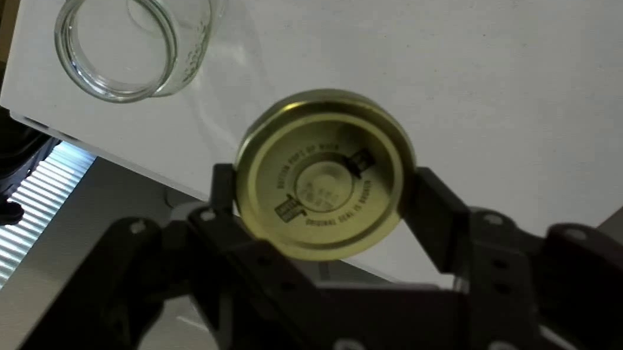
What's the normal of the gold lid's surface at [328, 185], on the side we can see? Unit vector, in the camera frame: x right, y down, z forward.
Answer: x=0.15, y=0.31, z=-0.94
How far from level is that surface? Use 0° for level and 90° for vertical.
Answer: 17 deg
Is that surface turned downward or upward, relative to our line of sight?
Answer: downward
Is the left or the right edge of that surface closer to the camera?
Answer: the left edge
